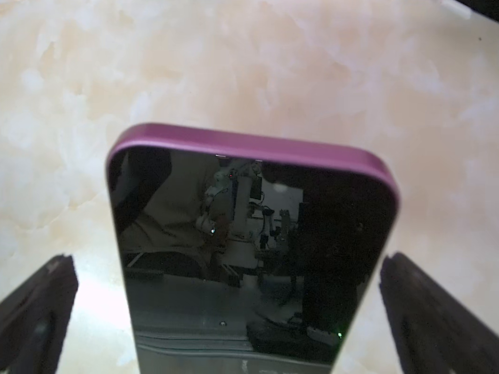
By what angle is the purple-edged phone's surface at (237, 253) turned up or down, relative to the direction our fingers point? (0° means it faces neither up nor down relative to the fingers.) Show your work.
Normal (right, down, forward): (-0.06, 0.66, -0.75)
Fingers: (-0.07, -0.67, 0.74)
Result: Up by 1 degree.
